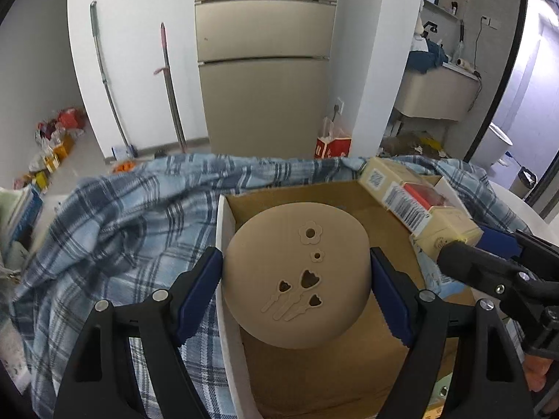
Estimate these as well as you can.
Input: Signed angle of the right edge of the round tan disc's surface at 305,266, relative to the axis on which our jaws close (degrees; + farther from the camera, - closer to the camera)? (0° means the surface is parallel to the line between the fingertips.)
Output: -4
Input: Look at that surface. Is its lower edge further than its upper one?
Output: No.
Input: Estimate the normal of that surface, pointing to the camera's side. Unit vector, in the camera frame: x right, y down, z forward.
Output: [-0.10, -0.51, -0.86]
